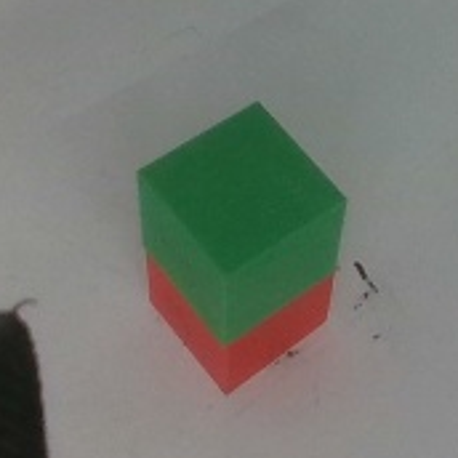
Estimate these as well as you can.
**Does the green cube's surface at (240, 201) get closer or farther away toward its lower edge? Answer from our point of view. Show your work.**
Normal (right, down, forward): x=0.00, y=-0.45, z=-0.89
Result: Closer.

